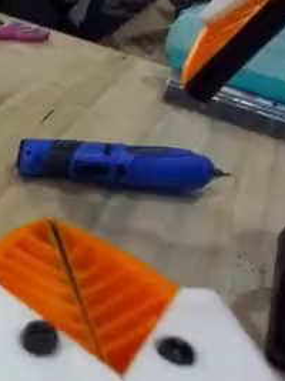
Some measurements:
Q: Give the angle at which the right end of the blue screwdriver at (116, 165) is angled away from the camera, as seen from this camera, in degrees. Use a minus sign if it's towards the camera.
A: 21
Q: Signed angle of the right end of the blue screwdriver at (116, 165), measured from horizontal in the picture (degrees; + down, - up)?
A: 6
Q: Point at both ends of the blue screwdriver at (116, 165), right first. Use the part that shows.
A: (228, 177) and (18, 155)
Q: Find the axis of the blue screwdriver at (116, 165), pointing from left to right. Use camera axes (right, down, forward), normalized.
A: [0.92, 0.12, 0.39]
